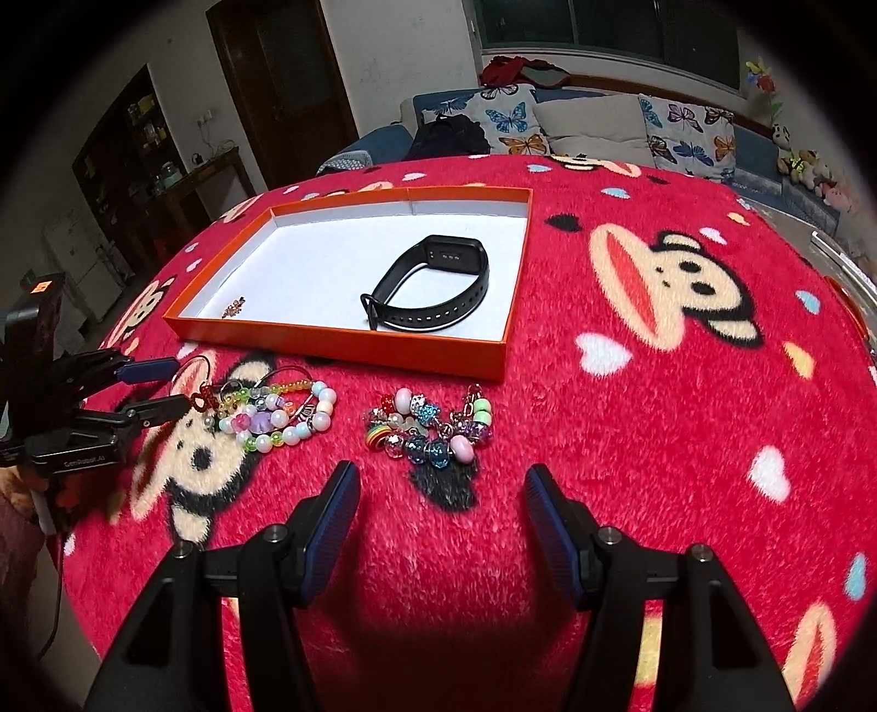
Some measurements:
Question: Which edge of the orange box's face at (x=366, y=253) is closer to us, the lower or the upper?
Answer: Lower

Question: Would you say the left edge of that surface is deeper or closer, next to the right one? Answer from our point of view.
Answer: Deeper

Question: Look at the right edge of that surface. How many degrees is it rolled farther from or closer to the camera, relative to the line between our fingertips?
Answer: Closer by 9 degrees

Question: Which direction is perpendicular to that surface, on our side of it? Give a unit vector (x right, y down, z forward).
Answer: x=-0.15, y=-0.64, z=-0.75

